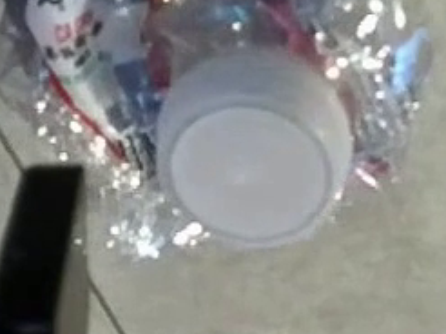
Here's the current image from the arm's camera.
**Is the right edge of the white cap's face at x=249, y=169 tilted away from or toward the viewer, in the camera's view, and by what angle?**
3° toward

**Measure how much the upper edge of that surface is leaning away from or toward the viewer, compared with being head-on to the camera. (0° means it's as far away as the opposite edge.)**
25° toward

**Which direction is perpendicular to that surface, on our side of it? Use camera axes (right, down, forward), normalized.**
x=-0.07, y=0.42, z=-0.90

